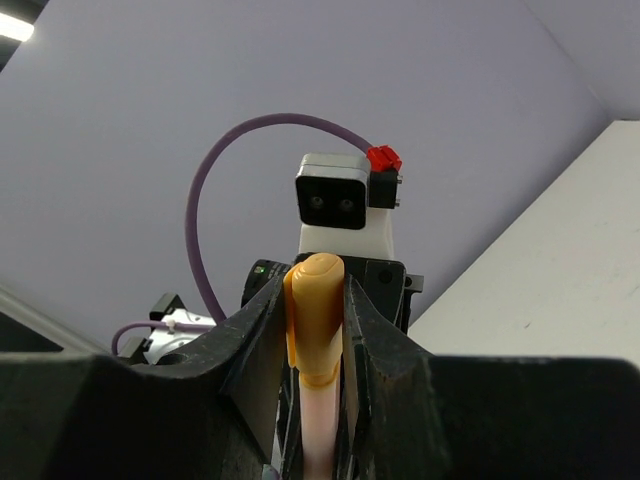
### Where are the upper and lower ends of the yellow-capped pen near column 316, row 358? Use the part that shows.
column 311, row 253 and column 322, row 479

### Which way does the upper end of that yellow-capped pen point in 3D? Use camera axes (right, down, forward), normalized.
(-0.03, -0.91, -0.40)

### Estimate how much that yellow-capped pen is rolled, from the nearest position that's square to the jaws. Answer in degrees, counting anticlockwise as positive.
1

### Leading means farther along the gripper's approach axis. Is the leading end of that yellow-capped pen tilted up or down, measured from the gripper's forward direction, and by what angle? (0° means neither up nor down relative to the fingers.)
63 degrees up

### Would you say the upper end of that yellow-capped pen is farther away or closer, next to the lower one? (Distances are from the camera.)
closer

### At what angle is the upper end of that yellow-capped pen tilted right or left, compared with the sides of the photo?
3 degrees left

